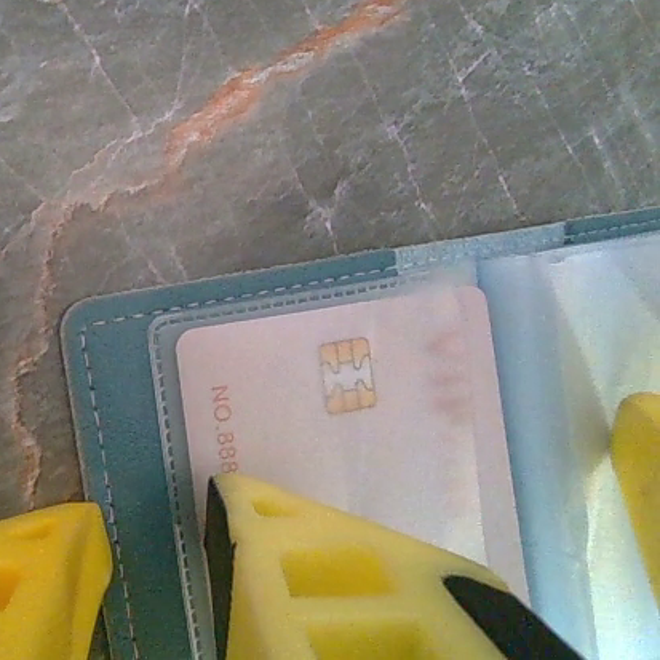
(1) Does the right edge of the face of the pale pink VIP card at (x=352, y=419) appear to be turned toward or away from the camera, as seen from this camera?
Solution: away from the camera
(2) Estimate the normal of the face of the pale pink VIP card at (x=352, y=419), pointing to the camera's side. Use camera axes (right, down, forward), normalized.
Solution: (0.52, 0.04, -0.85)
